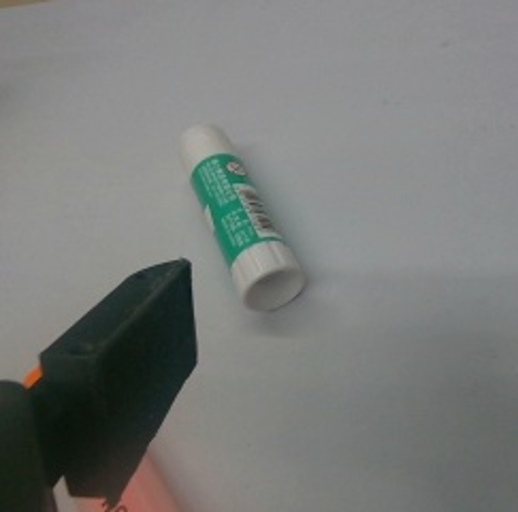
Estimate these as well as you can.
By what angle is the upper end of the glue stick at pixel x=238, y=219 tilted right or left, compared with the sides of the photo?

25° left.

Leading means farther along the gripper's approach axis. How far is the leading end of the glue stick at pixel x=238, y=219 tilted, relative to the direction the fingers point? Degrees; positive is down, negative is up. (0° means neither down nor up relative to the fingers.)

-35

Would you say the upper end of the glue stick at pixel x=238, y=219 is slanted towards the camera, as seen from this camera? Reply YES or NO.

NO

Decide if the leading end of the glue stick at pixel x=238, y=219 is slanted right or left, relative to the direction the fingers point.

Left.

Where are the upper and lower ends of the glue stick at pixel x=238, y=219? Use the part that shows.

x=195, y=125 and x=279, y=307

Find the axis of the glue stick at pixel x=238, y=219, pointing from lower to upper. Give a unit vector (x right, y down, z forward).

(-0.33, -0.73, 0.60)

